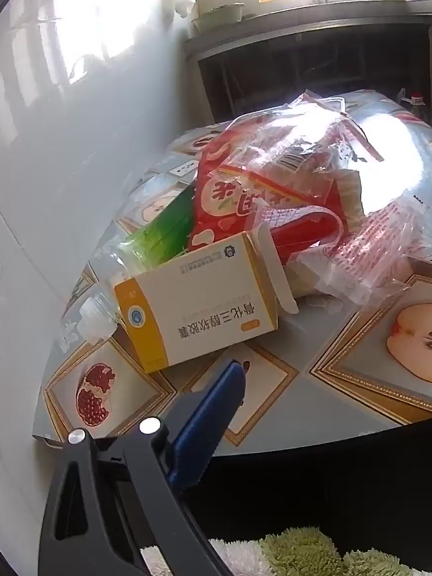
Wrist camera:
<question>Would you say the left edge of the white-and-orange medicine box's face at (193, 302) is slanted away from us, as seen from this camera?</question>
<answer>Yes</answer>
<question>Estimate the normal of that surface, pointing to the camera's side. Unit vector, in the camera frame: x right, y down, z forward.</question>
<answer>(-0.25, 0.09, -0.97)</answer>
